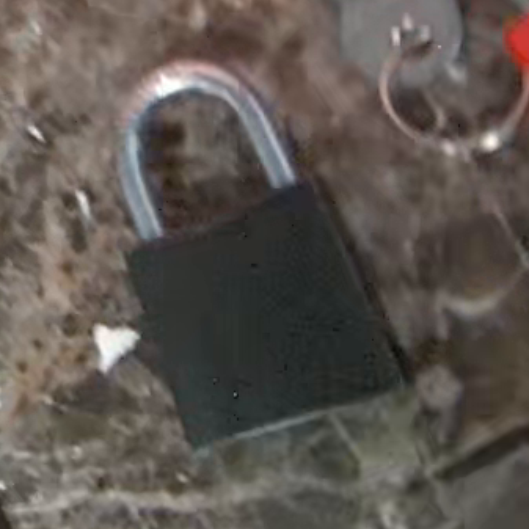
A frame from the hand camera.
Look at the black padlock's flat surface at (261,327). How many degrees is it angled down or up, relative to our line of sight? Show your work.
Normal (right, down, forward): (-0.31, 0.02, -0.95)
Result: 4 deg down

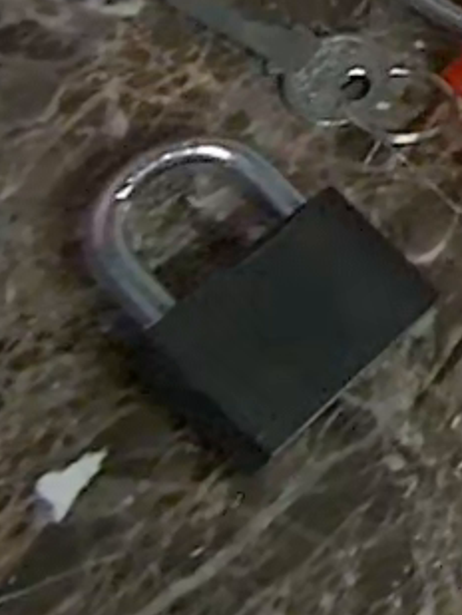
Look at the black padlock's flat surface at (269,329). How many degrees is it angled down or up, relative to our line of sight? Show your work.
Normal (right, down, forward): (0.35, -0.34, -0.87)
Result: 21 deg up

